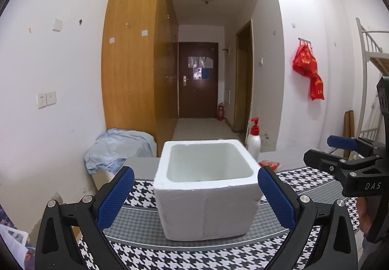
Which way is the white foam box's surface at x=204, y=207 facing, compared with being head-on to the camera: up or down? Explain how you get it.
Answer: Normal (right, down, forward): [0.07, 0.36, -0.93]
Result: down
